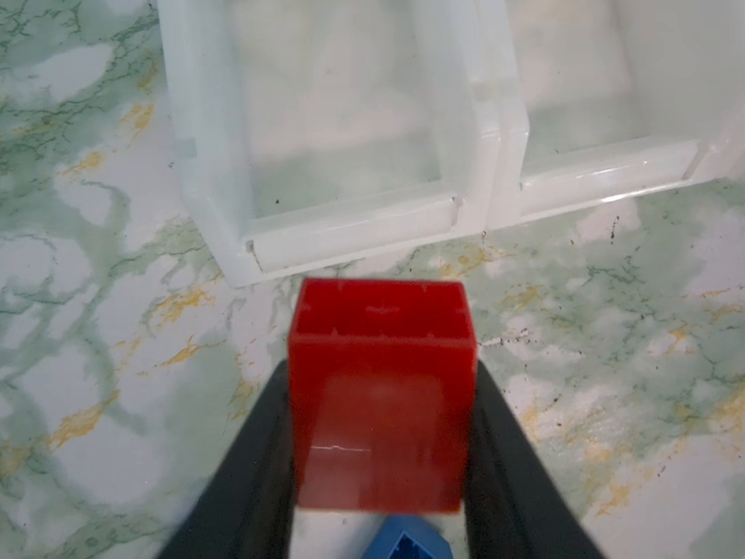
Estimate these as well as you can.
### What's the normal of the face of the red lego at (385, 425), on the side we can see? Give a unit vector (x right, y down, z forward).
(-0.03, 0.47, -0.88)

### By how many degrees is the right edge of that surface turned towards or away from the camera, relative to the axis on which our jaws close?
2° towards

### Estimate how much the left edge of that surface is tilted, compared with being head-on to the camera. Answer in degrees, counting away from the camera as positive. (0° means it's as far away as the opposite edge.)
0

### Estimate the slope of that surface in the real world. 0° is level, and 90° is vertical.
17°

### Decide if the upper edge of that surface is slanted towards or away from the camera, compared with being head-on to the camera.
towards

